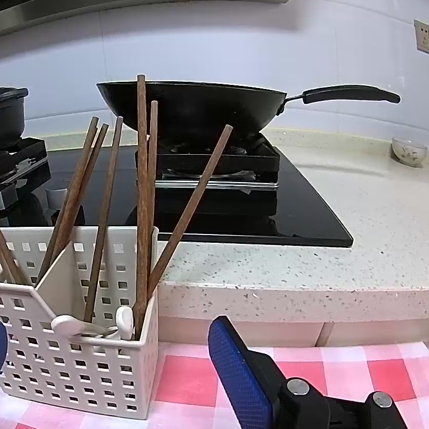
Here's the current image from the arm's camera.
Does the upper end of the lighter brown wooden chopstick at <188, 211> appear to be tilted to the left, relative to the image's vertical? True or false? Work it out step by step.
Ends: upper <229, 125>; lower <144, 297>
Result: false
